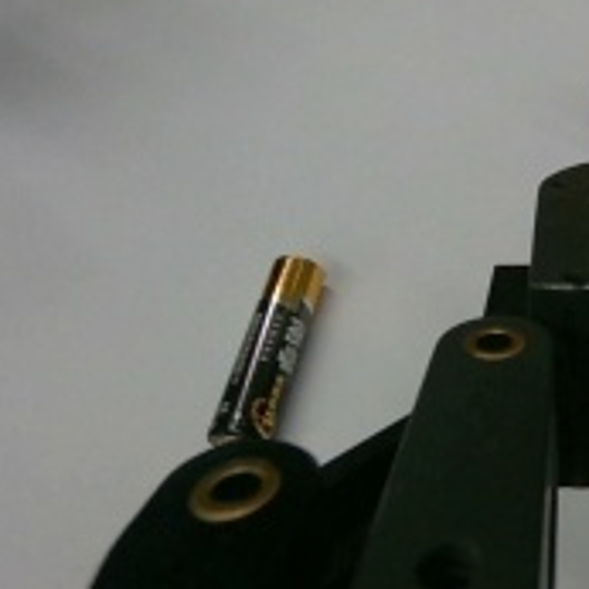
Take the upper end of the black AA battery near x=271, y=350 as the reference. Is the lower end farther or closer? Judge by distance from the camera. closer
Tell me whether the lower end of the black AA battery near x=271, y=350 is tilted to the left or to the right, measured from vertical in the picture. to the left
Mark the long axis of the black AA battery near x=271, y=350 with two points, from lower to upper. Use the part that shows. x=235, y=449 and x=305, y=259
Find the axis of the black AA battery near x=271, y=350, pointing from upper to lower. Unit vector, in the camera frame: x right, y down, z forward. [-0.29, 0.88, -0.38]
